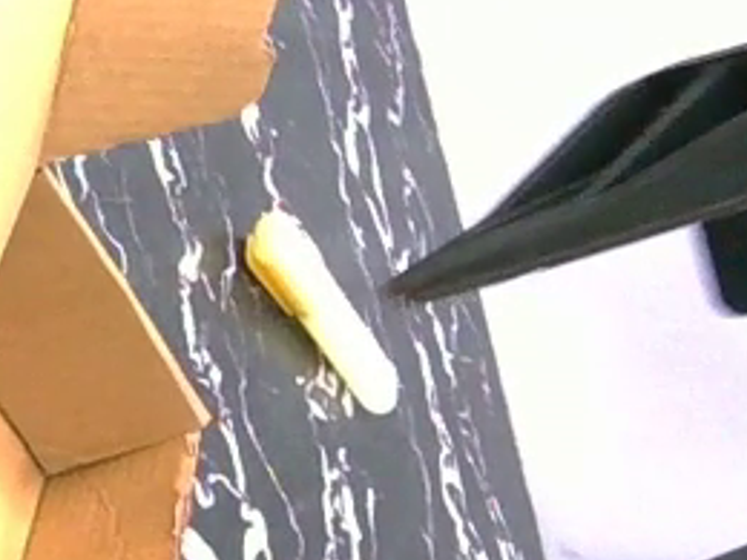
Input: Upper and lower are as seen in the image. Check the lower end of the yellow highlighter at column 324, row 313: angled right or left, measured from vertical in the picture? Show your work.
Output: Ends: lower column 393, row 409; upper column 256, row 220
Result: right
